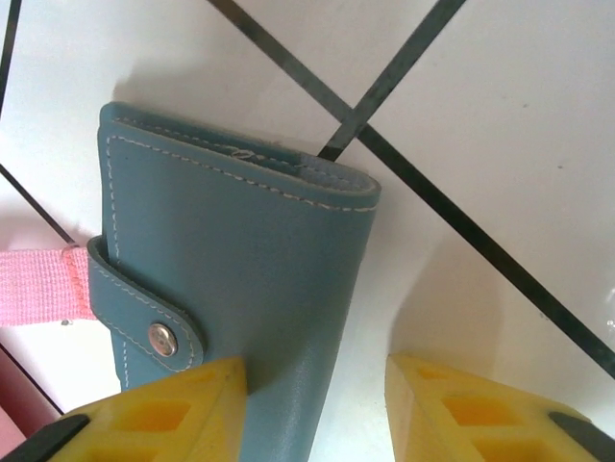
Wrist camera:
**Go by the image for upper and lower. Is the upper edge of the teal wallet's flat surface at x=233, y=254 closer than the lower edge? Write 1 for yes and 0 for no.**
1

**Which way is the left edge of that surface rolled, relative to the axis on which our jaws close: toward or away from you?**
away

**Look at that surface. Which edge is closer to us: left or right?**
the right edge

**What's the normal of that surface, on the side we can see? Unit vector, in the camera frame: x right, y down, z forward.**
(-0.48, 0.28, -0.83)

